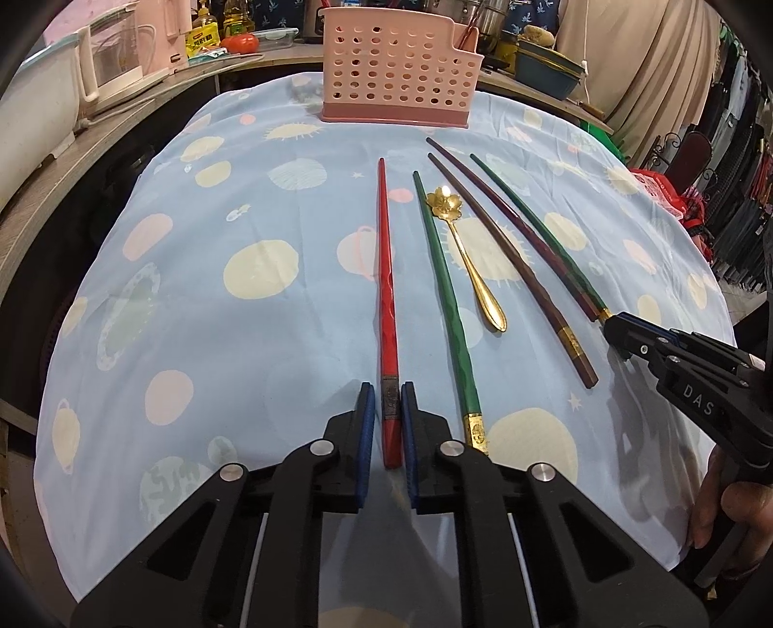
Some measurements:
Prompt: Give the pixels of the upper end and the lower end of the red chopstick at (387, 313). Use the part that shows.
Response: (381, 158) and (393, 468)

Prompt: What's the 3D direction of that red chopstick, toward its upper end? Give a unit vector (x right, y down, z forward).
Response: (-0.03, -0.82, 0.57)

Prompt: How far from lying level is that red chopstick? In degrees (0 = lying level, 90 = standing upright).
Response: 2 degrees

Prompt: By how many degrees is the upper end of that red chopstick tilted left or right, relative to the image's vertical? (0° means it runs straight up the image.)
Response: 2 degrees left

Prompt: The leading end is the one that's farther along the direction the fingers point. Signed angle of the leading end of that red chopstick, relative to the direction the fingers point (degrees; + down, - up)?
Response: -39

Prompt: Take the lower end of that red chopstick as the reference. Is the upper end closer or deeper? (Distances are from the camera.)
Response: deeper

